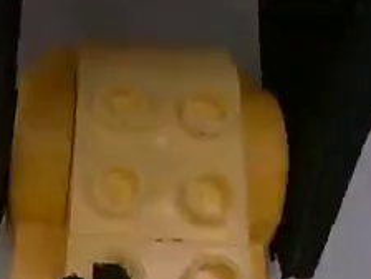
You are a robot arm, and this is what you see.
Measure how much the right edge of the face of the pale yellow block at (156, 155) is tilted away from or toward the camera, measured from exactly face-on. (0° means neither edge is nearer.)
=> 10° away from the camera
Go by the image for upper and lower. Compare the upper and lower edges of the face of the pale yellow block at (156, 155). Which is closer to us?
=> the lower edge
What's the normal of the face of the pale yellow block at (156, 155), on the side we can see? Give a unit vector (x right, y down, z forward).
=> [0.20, -0.37, -0.90]
